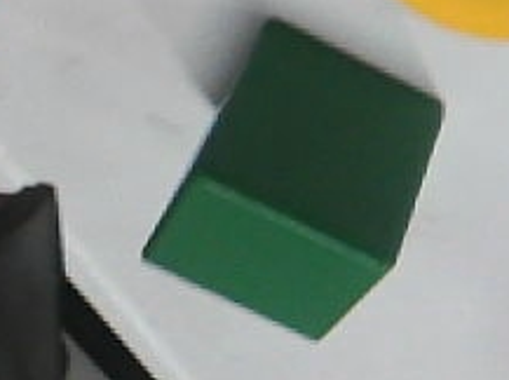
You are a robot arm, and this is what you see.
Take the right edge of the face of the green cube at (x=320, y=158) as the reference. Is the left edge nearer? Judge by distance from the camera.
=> Yep.
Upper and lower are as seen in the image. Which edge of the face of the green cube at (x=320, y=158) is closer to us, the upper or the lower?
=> The lower edge.
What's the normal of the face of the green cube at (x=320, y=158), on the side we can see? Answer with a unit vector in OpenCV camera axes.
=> [0.29, -0.42, -0.86]
